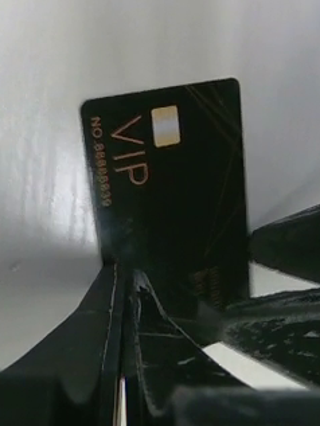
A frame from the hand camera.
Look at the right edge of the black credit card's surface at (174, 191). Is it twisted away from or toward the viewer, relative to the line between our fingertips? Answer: Away from the viewer
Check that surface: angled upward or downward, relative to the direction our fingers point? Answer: Upward
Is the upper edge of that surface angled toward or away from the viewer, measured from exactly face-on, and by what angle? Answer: 11° toward the viewer
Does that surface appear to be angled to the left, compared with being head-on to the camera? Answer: No
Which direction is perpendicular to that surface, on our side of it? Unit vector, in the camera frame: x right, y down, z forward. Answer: [0.52, 0.19, -0.83]
